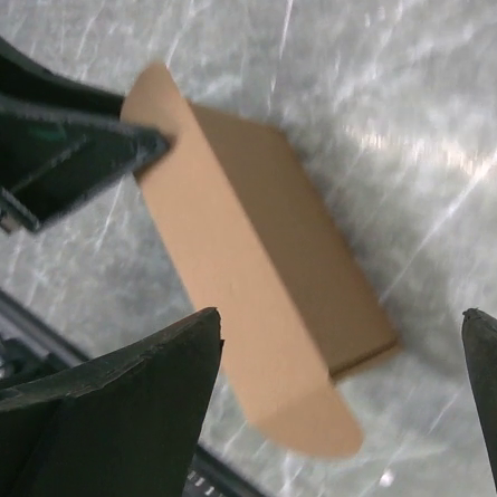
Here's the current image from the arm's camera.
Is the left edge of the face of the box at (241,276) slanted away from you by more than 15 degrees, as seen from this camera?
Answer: yep
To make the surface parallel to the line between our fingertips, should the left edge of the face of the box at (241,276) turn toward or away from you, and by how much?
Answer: turn it toward me by 18 degrees
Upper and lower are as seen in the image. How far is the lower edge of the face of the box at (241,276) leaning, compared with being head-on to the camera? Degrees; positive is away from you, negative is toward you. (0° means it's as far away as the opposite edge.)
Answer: -4
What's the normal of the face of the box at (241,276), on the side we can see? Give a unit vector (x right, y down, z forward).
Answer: x=-0.54, y=-0.12, z=-0.83
